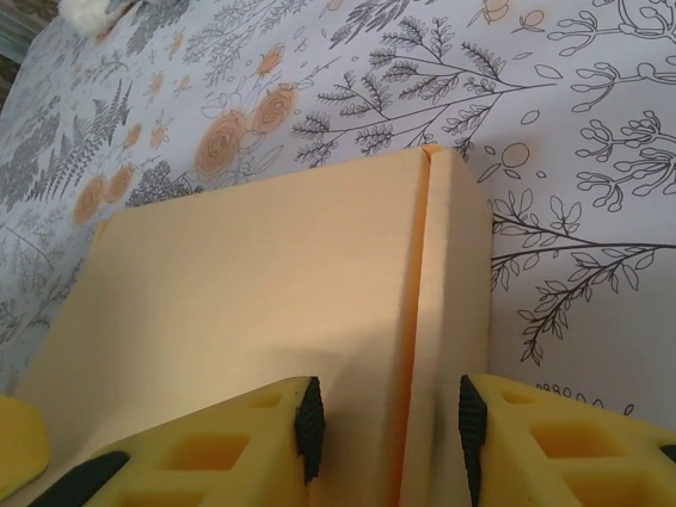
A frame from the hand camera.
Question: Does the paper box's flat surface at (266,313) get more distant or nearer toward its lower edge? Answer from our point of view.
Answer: Nearer

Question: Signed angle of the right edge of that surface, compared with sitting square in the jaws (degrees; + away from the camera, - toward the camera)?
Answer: -29

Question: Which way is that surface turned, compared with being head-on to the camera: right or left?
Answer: Left

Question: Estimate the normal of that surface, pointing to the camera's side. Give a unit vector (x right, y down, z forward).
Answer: [-0.57, -0.40, -0.72]

